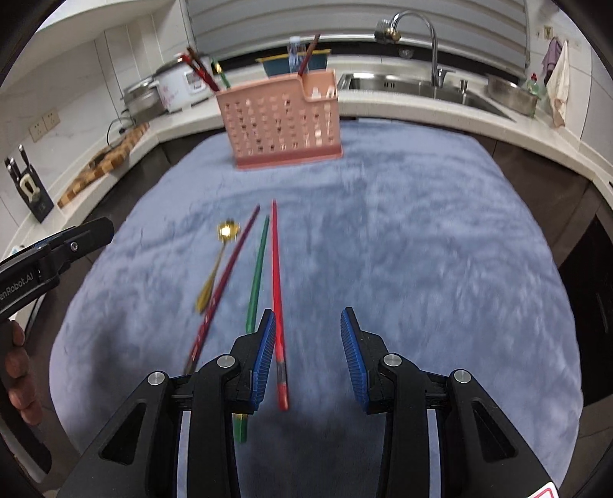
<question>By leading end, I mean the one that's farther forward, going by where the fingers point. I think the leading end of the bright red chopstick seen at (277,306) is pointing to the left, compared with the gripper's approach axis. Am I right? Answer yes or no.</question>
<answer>yes</answer>
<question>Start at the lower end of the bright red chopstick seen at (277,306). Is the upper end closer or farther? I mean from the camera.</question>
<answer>farther</answer>
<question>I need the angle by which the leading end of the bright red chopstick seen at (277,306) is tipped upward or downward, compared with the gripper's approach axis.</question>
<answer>upward by 35°</answer>
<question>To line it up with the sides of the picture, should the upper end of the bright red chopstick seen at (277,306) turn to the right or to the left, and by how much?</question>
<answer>turn it to the right by 3°</answer>
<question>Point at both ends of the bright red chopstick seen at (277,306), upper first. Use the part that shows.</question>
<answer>(274,200) and (285,410)</answer>
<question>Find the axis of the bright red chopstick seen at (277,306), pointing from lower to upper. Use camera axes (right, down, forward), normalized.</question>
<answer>x=-0.11, y=-0.73, z=0.67</answer>
